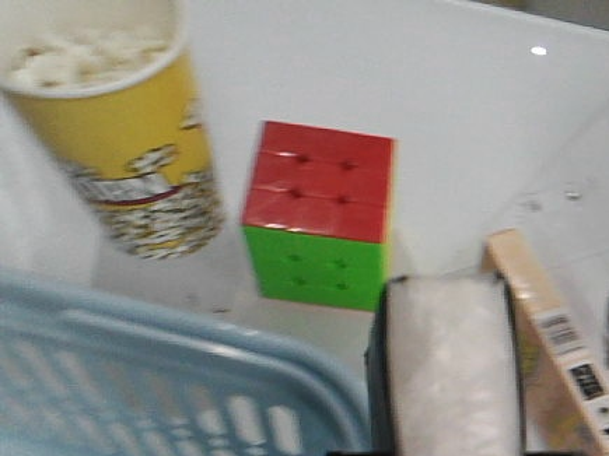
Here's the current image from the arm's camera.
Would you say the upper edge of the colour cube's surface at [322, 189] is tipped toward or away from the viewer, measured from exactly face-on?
away
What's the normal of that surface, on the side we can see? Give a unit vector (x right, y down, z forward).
(-0.06, -0.58, -0.81)
